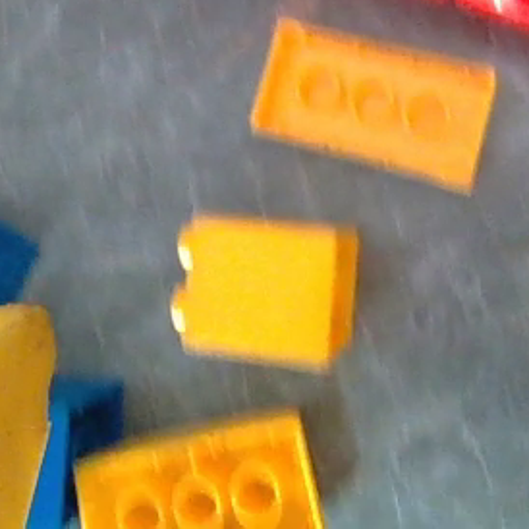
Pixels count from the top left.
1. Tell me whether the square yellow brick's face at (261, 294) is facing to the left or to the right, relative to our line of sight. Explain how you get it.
Normal (right, down, forward): x=-0.31, y=0.08, z=-0.95
Result: To the left.
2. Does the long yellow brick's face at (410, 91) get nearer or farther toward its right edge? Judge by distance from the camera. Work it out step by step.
Normal (right, down, forward): x=-0.34, y=0.11, z=-0.94
Result: Nearer.
